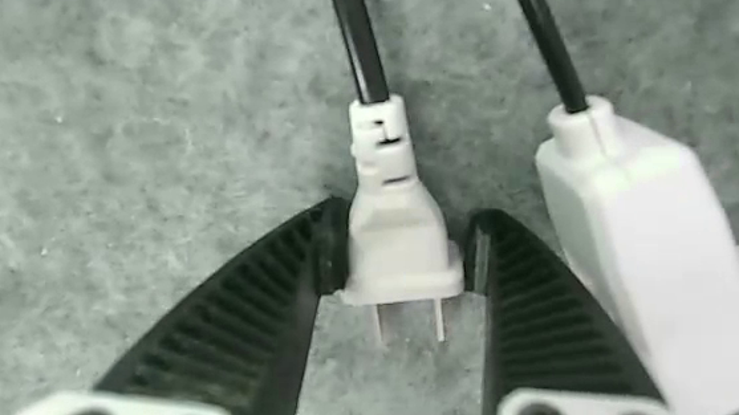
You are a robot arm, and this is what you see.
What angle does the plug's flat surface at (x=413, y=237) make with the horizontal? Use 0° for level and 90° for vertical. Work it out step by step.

Normal (right, down, forward): (-0.12, 0.42, -0.90)
Up: (-0.05, 0.42, -0.91)
Result: 4°.

